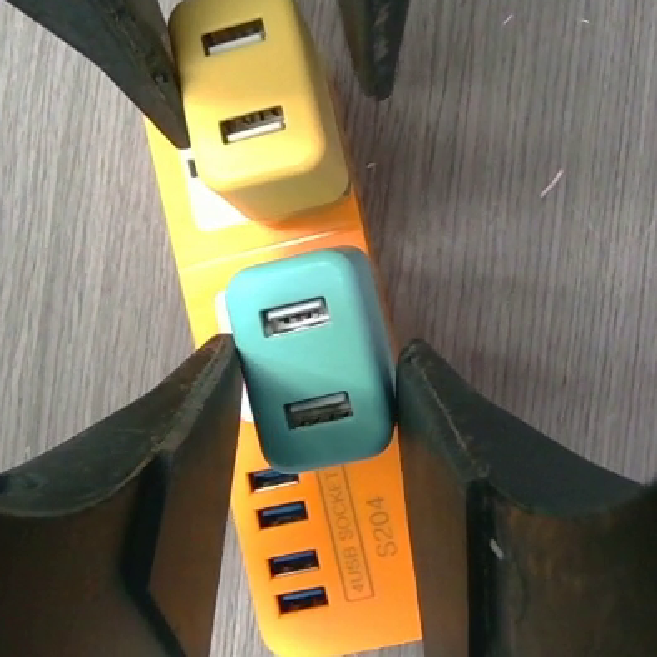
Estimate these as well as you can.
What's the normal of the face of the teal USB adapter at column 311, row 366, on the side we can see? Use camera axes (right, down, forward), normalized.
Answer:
(-0.08, 0.09, -0.99)
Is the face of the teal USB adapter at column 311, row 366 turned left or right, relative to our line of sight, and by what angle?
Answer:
left by 6°
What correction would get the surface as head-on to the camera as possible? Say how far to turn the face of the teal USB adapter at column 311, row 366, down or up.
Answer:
turn it up by 8°
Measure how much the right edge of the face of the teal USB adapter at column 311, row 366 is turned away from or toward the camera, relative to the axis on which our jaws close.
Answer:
toward by 5°
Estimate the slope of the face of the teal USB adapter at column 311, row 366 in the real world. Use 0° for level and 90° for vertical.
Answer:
2°
